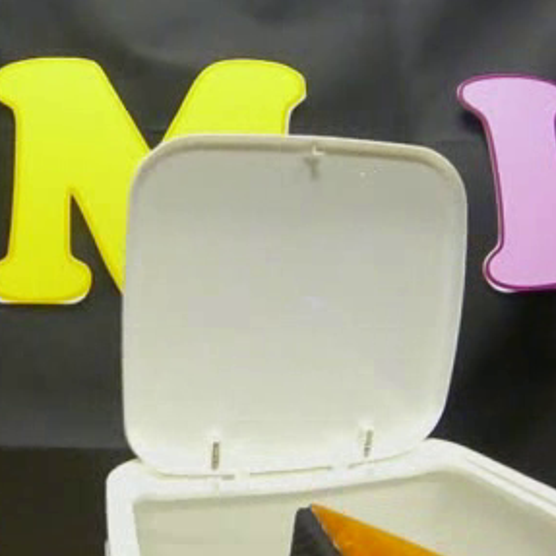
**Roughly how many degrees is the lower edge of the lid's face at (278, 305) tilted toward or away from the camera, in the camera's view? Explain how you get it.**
Normal (right, down, forward): x=0.28, y=0.15, z=-0.95
Result: 12° away from the camera

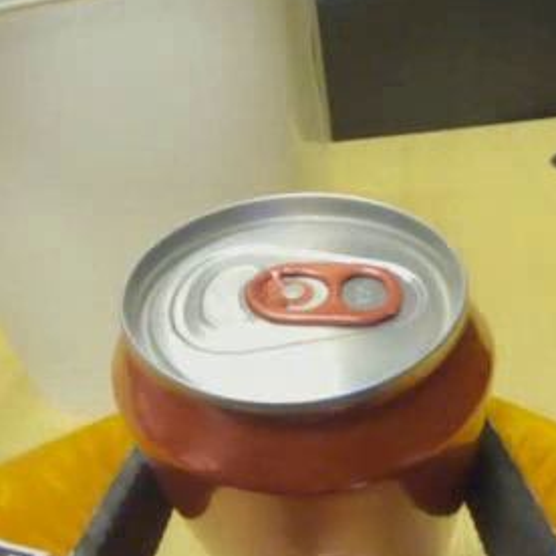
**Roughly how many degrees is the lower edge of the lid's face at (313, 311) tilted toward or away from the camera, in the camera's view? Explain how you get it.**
Normal (right, down, forward): x=-0.11, y=-0.60, z=-0.79
Result: 33° toward the camera

